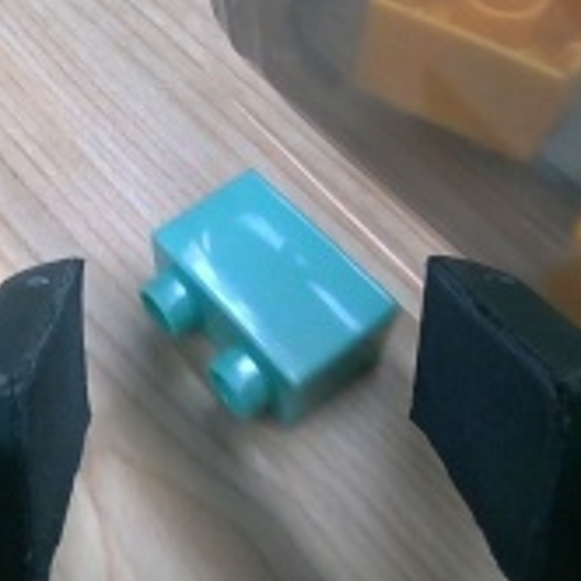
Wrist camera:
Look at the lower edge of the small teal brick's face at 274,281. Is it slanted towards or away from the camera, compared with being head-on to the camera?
towards the camera

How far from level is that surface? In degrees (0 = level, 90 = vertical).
1°

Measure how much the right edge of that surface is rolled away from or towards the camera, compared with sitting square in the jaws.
towards the camera by 4°

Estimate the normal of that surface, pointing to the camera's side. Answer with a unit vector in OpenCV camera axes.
[0.05, -0.51, -0.86]

